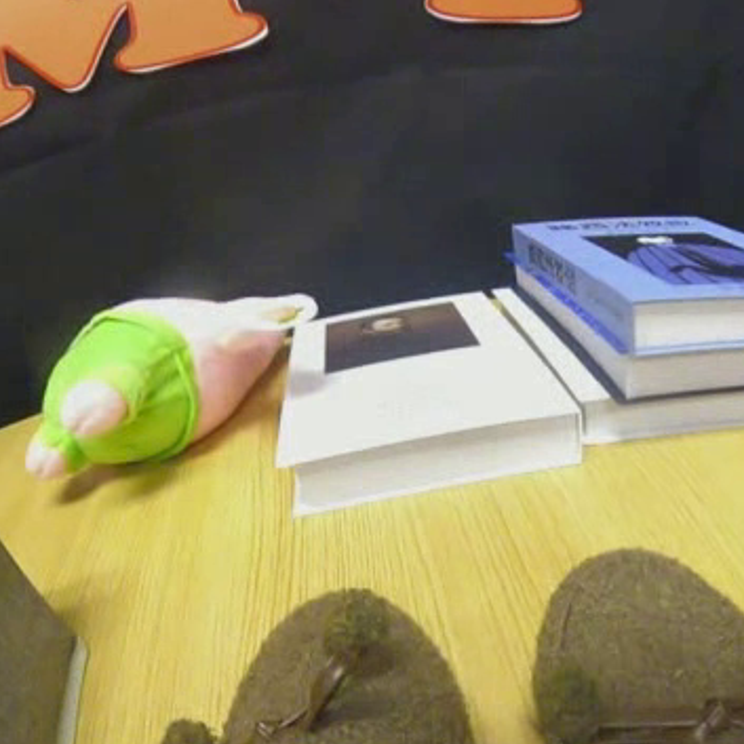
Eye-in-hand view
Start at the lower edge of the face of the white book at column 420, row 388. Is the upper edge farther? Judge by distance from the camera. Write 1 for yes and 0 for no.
1
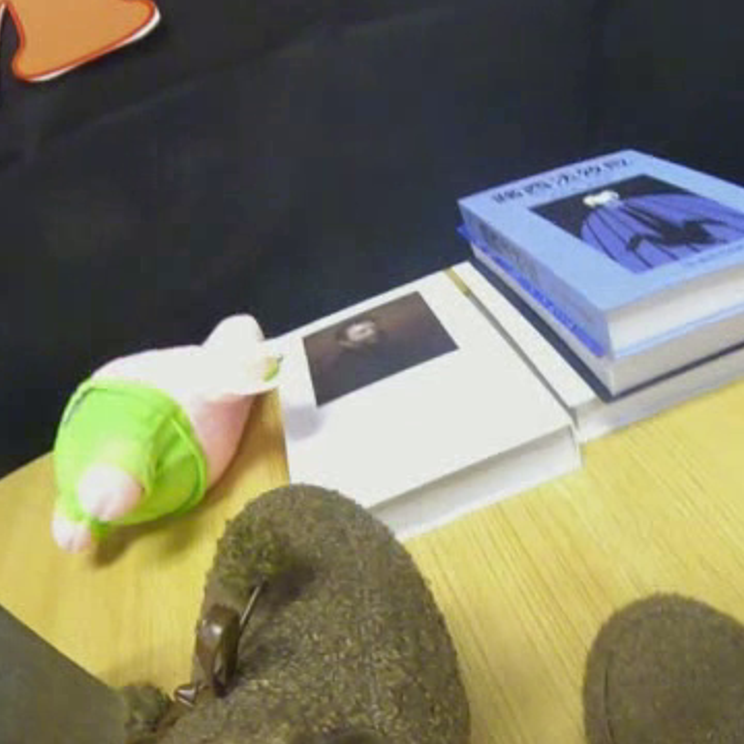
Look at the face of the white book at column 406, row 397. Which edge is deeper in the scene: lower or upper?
Upper.
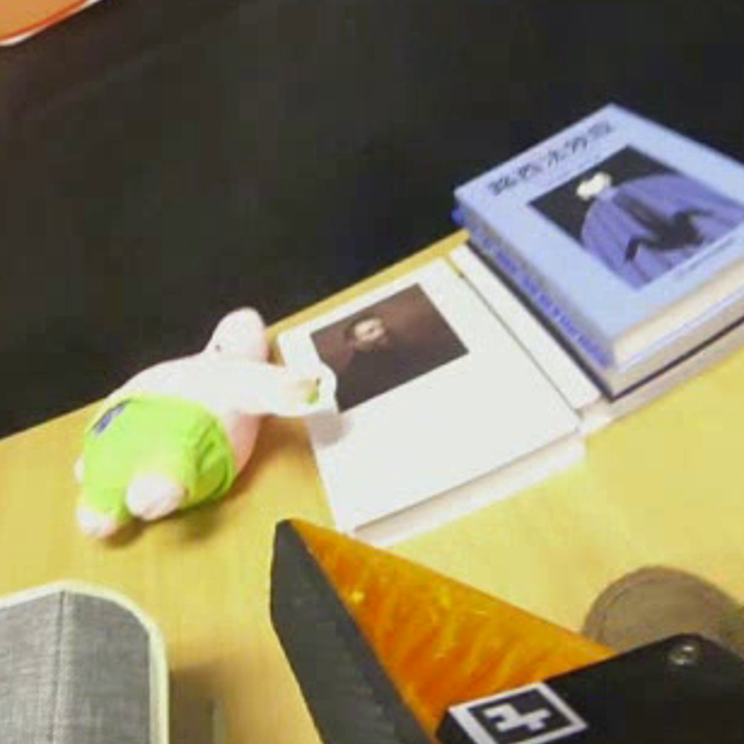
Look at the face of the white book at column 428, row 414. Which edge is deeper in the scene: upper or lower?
Upper.
